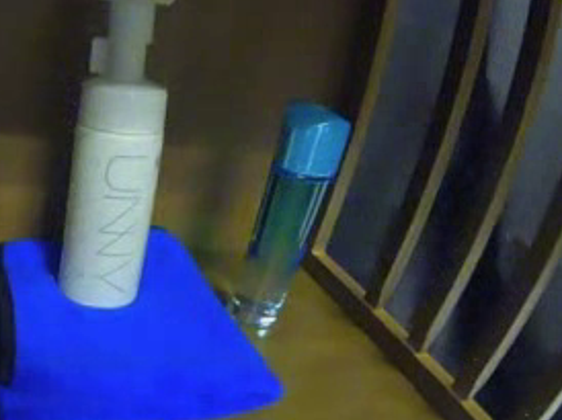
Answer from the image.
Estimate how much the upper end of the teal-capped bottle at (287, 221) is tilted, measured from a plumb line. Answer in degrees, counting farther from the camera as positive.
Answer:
-3
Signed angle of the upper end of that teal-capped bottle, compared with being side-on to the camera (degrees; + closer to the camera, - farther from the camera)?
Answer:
28
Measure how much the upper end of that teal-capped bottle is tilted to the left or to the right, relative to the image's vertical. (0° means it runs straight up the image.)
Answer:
20 deg right.
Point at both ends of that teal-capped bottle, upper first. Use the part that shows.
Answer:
(323, 107) and (242, 334)
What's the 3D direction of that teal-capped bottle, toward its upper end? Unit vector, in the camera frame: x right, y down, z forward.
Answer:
[0.27, -0.86, -0.43]
